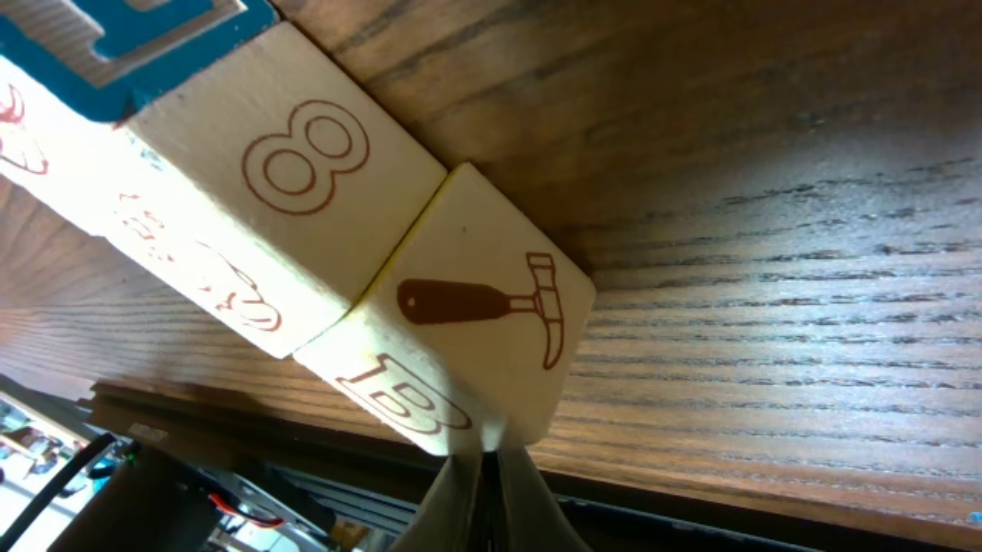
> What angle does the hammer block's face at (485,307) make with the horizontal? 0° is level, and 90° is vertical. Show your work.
Normal (right, down, forward): x=0.49, y=-0.16, z=-0.85
Up: x=-0.37, y=0.70, z=-0.61
Result: 77°
